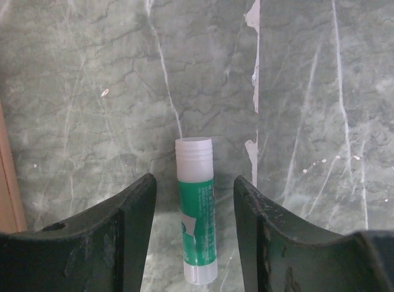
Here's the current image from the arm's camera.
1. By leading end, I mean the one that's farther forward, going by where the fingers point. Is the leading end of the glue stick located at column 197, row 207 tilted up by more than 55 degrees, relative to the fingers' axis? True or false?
False
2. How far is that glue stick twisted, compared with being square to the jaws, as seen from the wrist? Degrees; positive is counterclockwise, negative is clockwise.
5
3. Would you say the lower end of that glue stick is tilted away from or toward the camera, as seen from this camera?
Away from the camera
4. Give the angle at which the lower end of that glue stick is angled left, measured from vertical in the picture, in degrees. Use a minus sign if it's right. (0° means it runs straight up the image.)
-3
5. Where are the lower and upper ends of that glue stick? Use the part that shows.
column 202, row 284 and column 193, row 137
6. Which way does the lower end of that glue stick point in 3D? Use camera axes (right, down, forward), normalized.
[0.06, 0.99, 0.12]
